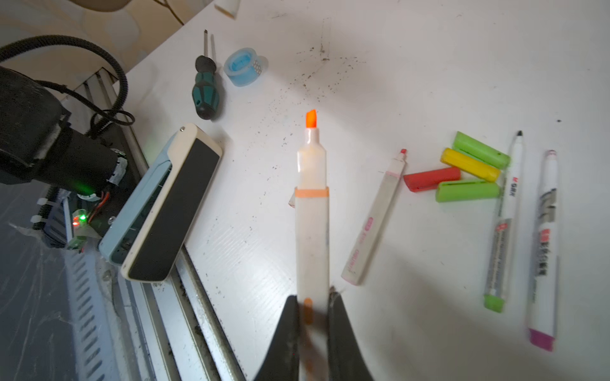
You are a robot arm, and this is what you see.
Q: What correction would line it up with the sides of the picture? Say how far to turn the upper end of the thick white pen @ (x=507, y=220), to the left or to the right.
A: turn it 8 deg to the left
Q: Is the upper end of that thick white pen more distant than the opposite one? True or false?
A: true
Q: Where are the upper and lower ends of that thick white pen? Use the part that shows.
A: (x=519, y=130) and (x=493, y=311)
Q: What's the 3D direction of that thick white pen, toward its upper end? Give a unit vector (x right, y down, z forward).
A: x=0.42, y=-0.87, z=0.26
